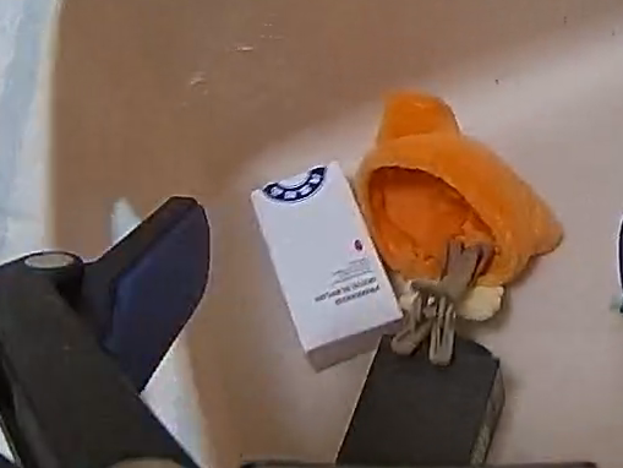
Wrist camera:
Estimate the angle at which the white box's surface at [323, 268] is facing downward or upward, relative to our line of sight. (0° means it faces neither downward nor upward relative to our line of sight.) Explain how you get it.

Normal (right, down, forward): (-0.18, -0.48, -0.86)
Result: 27° up.

